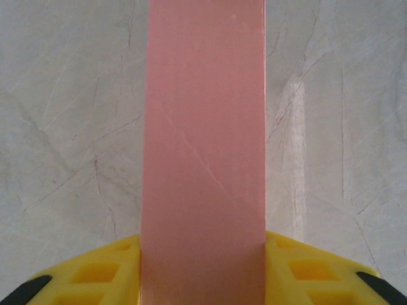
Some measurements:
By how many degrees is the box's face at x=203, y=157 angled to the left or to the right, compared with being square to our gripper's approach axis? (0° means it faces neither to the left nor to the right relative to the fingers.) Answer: 1° right
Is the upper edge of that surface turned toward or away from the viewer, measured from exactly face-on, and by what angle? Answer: 3° away
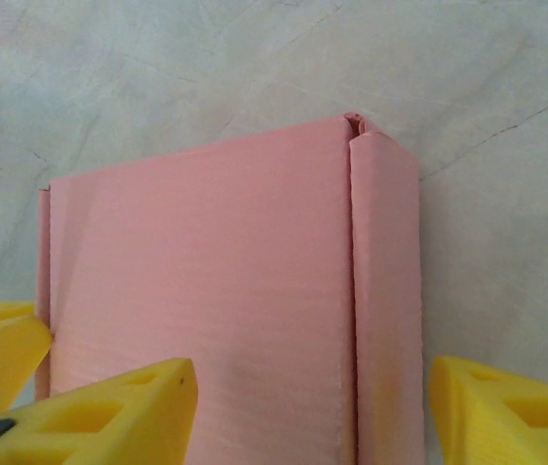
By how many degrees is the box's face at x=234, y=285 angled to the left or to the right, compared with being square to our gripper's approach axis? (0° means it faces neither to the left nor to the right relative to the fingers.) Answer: 35° left
